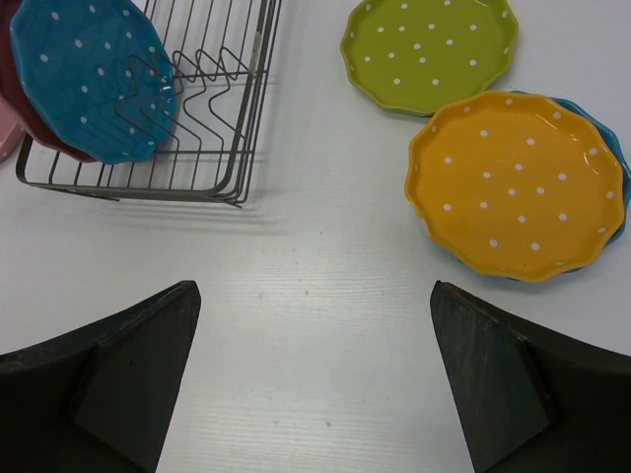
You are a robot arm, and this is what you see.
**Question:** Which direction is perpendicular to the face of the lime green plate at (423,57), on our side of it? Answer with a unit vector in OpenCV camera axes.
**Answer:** [-0.23, -0.25, -0.94]

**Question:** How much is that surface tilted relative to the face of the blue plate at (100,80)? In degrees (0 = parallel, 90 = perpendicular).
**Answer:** 78 degrees

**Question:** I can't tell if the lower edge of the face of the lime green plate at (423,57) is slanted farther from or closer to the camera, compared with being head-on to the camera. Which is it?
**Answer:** closer to the camera

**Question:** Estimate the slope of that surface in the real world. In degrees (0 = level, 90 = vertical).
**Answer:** 1 degree

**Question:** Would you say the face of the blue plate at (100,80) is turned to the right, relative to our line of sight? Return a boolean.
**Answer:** true

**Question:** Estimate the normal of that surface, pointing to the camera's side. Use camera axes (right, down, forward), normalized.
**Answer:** [0.89, 0.06, -0.45]

